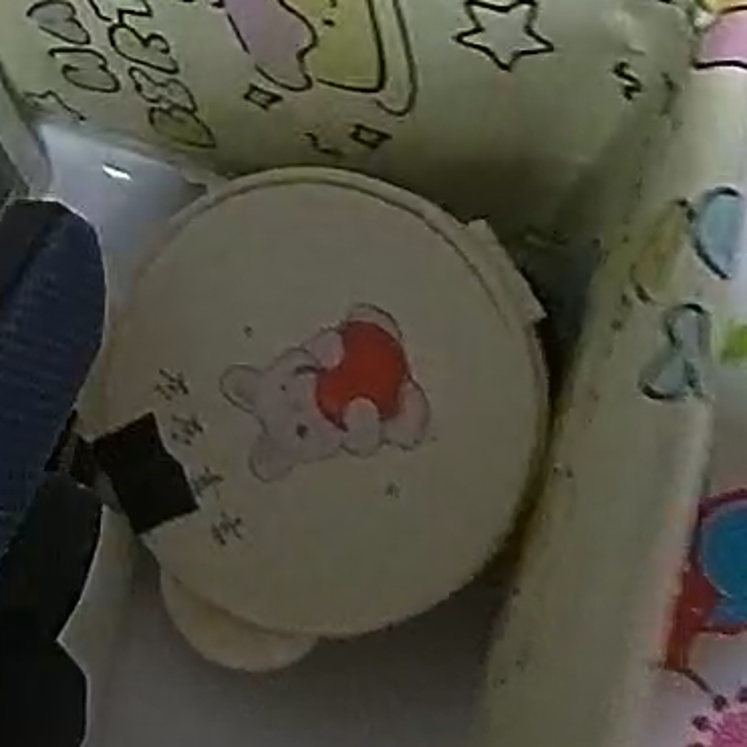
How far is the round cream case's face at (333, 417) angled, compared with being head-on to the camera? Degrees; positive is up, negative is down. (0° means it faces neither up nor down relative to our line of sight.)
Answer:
-3
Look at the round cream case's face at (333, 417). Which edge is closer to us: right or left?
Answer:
Right.
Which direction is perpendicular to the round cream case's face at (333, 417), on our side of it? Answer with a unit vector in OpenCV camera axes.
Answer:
(-0.32, 0.01, -0.95)
